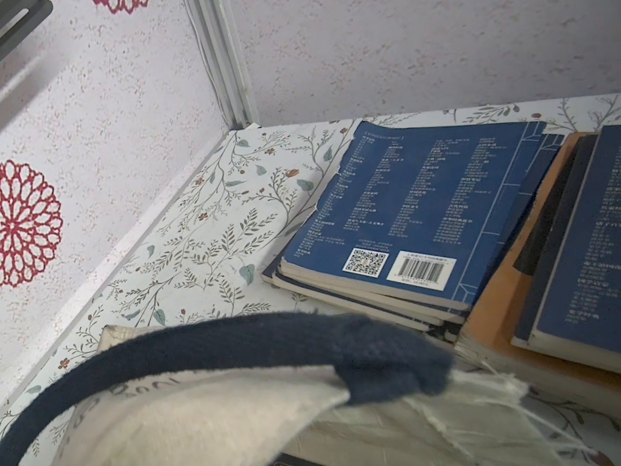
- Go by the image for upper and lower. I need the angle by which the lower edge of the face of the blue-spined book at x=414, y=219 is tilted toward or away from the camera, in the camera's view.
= 44 degrees toward.
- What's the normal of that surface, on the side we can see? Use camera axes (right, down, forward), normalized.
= x=-0.16, y=-0.68, z=-0.71
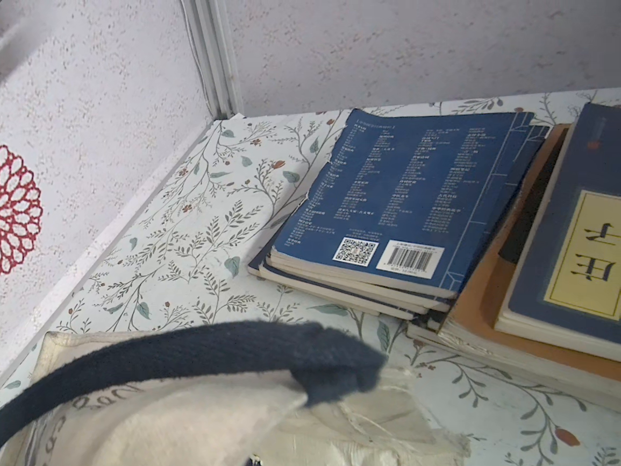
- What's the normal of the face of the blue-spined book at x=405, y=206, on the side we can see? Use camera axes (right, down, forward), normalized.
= x=-0.07, y=-0.68, z=-0.73
